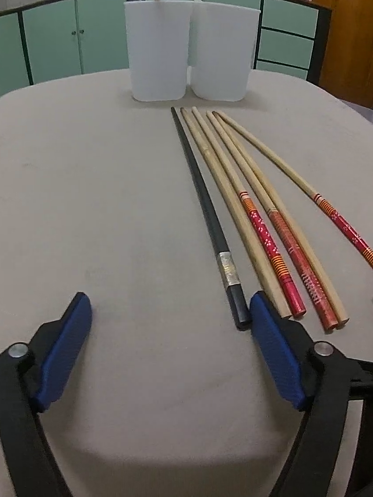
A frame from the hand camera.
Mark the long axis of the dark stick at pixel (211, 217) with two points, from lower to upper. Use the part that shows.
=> (245, 329) and (171, 108)
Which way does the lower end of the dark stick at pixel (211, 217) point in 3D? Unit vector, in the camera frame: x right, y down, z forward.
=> [0.17, 0.78, -0.61]
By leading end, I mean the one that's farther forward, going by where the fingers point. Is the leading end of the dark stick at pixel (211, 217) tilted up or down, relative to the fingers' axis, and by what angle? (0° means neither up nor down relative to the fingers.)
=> Up by 31 degrees
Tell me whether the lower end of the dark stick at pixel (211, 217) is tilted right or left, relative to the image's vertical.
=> Right
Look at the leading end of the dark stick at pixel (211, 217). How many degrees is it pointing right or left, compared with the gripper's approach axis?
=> Left by 8 degrees
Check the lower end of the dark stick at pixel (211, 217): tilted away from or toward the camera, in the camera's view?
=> Toward the camera
